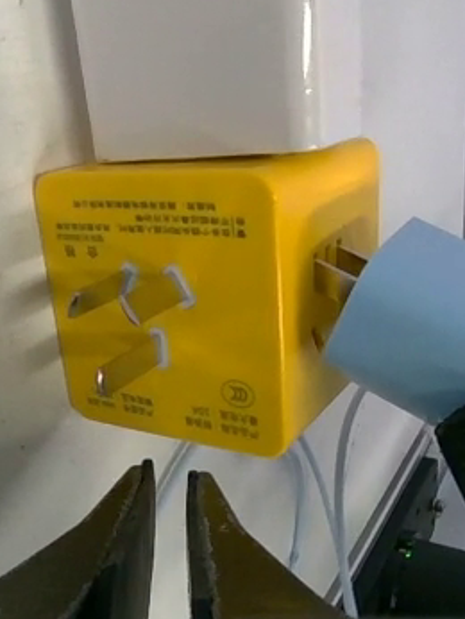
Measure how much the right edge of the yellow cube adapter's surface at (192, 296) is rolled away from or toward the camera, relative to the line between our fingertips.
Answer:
Toward by 30°.
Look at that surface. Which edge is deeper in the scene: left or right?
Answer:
Left.
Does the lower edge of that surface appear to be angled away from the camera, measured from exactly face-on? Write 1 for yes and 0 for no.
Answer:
1
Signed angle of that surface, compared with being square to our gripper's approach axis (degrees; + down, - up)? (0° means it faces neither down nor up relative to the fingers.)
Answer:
-25
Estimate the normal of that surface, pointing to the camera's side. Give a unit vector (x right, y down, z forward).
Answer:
(-0.48, 0.27, -0.84)
